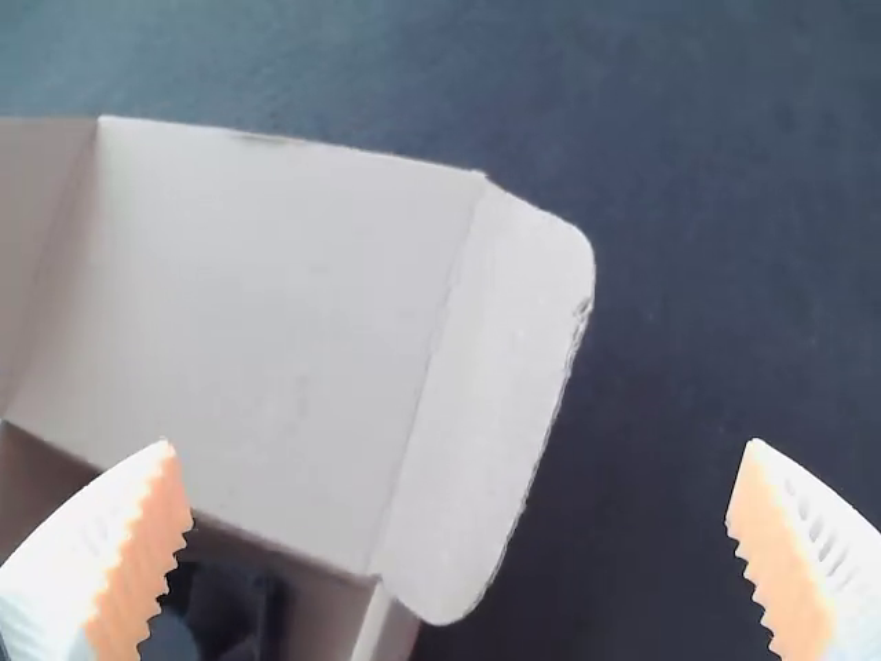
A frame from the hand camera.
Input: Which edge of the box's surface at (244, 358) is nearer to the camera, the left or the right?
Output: The right edge
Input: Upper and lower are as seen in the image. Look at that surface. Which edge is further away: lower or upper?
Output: The upper edge
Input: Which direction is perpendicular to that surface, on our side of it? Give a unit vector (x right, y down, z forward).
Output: [-0.17, -0.21, -0.96]
